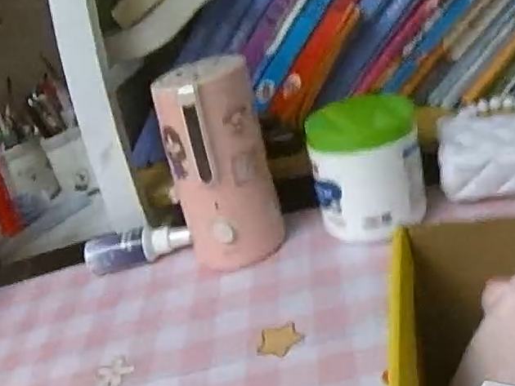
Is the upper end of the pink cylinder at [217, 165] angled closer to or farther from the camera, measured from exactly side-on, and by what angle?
20° closer
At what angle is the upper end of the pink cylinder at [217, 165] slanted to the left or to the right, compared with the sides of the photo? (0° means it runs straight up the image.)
13° left
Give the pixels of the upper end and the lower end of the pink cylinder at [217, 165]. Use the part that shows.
[195, 62] and [245, 268]
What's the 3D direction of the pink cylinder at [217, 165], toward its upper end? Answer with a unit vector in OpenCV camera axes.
[-0.24, -0.89, -0.39]
